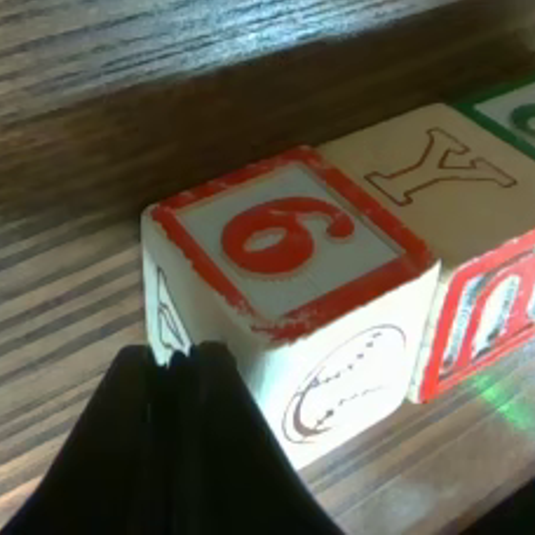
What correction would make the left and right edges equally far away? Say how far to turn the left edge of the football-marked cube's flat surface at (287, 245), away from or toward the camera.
turn it away from the camera by 6°
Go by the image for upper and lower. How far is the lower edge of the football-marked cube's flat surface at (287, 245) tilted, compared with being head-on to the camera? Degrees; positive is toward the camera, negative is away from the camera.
44
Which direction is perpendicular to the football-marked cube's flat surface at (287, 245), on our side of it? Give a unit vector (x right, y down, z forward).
[0.06, -0.68, -0.73]
